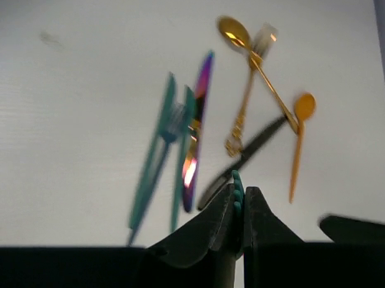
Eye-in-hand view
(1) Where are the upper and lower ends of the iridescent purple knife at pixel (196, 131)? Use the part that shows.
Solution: (208, 50) and (184, 211)
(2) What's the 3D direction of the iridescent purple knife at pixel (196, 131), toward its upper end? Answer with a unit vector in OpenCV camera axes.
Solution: x=0.14, y=-0.96, z=0.22
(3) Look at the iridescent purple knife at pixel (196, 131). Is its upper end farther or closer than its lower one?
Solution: Farther
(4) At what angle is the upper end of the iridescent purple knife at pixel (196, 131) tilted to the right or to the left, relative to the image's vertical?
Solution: To the right by 8 degrees
